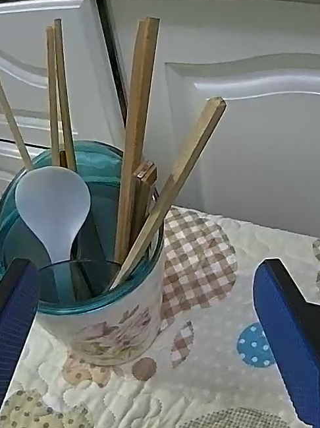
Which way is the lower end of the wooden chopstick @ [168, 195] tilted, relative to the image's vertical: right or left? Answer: left
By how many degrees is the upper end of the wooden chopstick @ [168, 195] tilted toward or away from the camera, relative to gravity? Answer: 9° toward the camera
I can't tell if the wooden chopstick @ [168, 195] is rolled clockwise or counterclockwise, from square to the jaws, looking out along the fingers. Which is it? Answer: clockwise
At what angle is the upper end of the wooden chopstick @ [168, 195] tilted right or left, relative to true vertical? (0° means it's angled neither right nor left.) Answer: 25° right
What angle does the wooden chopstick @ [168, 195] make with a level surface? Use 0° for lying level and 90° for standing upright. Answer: 64°
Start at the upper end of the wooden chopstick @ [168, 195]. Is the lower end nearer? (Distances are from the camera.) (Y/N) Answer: N
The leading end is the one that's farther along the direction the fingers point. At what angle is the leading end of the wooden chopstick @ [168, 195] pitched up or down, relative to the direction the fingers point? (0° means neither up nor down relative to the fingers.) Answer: 59° down
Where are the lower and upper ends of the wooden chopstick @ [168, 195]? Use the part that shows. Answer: [113, 291] and [221, 97]
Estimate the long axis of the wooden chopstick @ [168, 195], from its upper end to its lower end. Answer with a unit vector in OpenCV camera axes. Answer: (-0.33, 0.58, 0.75)
